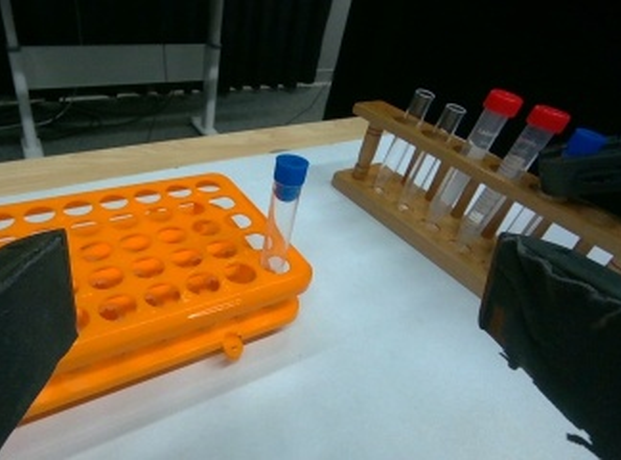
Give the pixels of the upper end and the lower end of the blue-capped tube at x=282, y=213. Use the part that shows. x=293, y=154 and x=271, y=271
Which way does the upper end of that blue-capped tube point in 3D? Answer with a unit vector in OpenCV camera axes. [0.19, -0.81, -0.55]
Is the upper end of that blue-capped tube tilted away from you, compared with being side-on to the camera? no
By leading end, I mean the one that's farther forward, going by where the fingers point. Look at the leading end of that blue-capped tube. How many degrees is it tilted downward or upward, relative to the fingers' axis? 72° downward
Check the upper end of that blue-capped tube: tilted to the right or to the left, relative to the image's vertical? to the right
